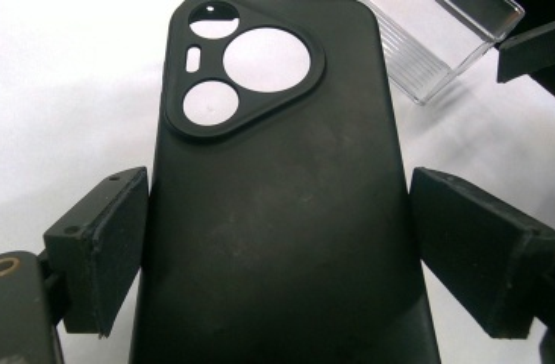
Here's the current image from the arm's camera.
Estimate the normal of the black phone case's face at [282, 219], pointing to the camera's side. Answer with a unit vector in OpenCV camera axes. (0.07, -0.32, -0.95)
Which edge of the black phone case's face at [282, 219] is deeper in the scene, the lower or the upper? Upper.
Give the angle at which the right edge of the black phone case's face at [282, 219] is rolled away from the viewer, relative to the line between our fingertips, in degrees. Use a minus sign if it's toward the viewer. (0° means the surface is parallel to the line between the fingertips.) -2
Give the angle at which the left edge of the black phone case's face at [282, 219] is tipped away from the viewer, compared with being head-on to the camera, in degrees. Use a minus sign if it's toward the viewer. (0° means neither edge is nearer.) -5
